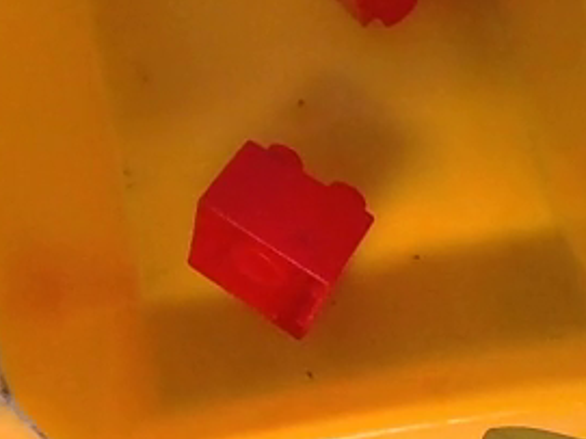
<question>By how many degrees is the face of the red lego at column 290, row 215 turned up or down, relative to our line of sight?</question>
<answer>up by 16°</answer>
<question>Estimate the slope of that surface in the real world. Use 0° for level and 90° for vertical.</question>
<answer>17°</answer>
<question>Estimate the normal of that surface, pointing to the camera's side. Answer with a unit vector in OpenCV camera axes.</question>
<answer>(0.06, -0.27, -0.96)</answer>
